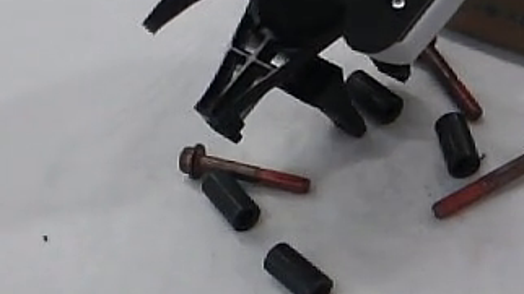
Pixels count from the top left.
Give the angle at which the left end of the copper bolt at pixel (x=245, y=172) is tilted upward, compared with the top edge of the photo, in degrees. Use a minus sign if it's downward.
13
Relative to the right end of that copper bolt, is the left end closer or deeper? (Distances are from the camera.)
deeper
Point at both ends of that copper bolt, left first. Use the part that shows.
(x=179, y=156) and (x=310, y=187)
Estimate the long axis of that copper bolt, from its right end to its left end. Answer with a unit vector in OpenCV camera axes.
[-0.92, -0.20, 0.33]
